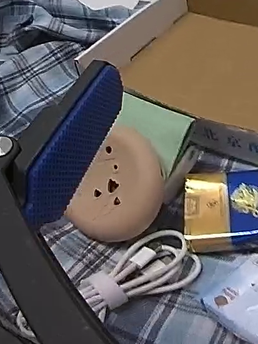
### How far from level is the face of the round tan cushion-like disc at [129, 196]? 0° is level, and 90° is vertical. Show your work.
Normal (right, down, forward): (-0.52, -0.20, -0.83)
Up: (-0.22, -0.62, -0.76)
Result: 30 deg.

